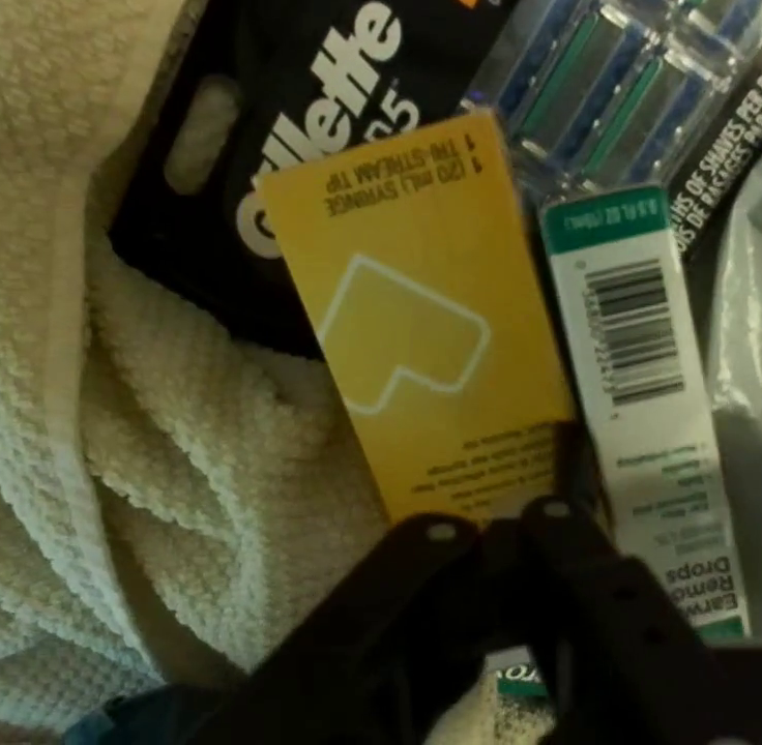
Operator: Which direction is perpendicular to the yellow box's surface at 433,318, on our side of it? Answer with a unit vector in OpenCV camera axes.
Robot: (-0.22, 0.27, -0.94)
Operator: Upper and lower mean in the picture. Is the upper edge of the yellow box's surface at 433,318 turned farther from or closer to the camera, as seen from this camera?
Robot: closer
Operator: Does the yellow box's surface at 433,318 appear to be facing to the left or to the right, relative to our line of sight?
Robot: left
